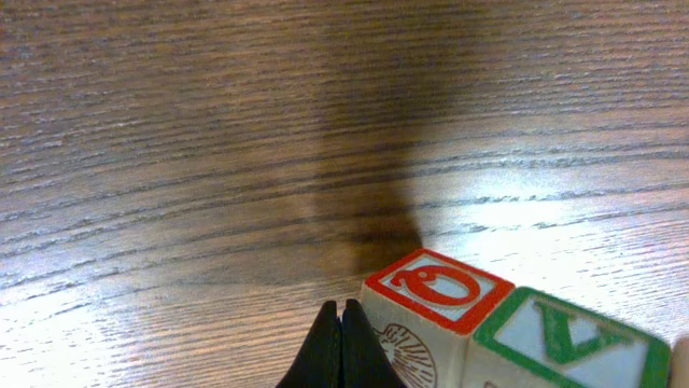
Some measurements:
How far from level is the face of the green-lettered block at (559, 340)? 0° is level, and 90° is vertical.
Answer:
87°
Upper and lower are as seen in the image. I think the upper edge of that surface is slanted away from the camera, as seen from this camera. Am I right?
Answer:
Yes
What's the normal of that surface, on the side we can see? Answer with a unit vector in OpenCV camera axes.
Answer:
(-0.04, -0.93, -0.36)
